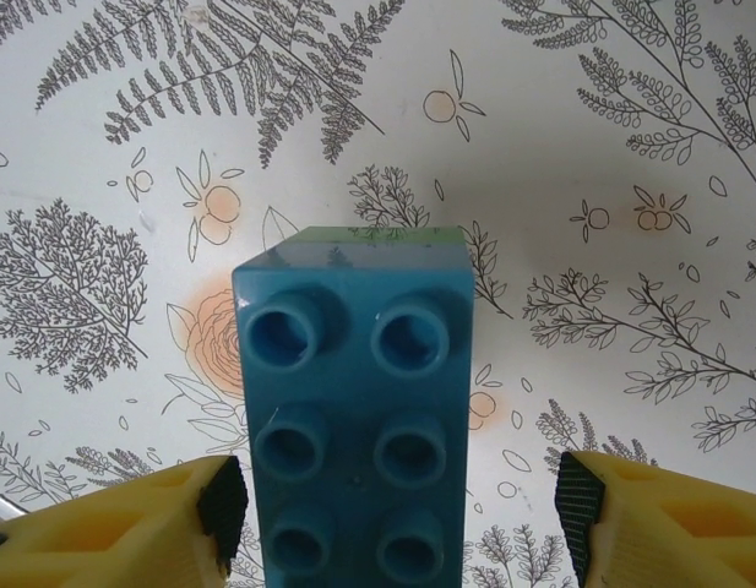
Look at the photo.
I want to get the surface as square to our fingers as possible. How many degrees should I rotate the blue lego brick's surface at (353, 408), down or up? Turn it 10 deg down.
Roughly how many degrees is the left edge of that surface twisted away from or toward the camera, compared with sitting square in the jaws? 3 deg away from the camera.
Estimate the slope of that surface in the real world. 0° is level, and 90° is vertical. 3 deg.
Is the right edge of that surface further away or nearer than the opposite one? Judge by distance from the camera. Nearer.
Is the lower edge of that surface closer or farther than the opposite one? Farther.
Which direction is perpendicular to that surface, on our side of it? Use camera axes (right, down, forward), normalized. x=-0.09, y=0.26, z=-0.96
